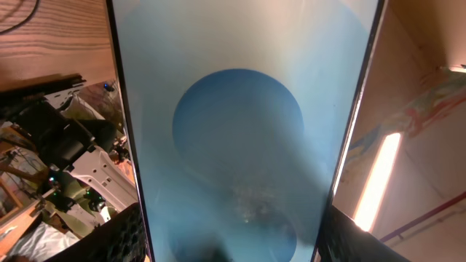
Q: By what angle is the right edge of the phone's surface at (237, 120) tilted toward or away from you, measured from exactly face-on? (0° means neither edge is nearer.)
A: 1° toward me.
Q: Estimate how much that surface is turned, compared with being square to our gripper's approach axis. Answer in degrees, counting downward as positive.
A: -2
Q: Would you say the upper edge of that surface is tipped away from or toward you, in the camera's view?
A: Toward me.
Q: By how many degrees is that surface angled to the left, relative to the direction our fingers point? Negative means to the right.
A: 2
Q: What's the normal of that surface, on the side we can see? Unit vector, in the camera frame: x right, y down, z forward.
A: x=-0.03, y=0.40, z=-0.91
